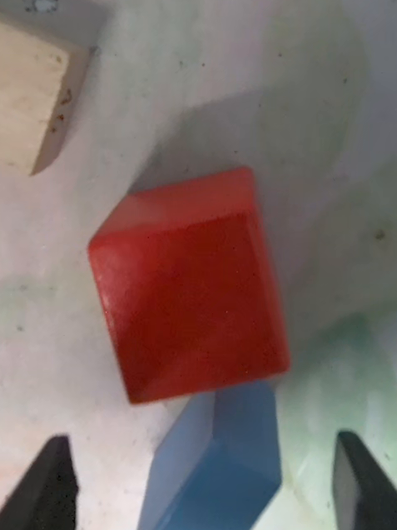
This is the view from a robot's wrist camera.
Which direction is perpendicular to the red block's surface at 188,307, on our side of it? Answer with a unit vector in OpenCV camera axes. x=-0.06, y=0.36, z=-0.93
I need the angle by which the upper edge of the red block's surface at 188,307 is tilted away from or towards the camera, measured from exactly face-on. 25° towards
